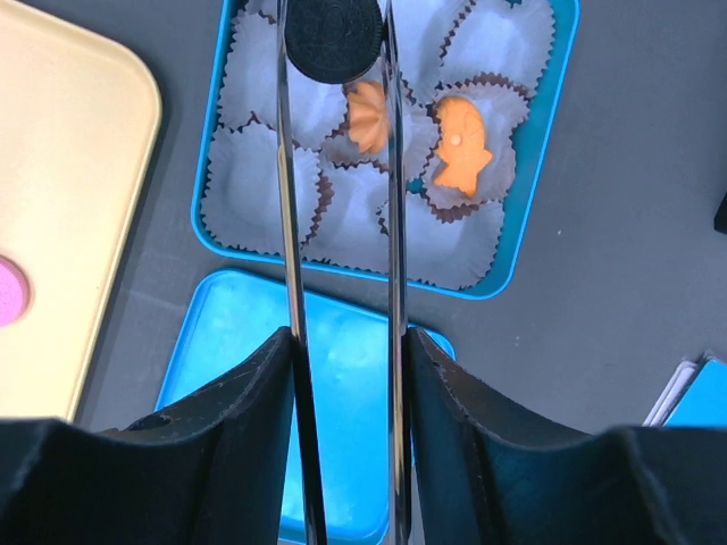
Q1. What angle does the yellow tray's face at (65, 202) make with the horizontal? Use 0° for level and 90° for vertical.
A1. 1 degree.

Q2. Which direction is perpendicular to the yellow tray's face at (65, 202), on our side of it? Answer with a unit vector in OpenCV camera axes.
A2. x=0.15, y=0.19, z=-0.97

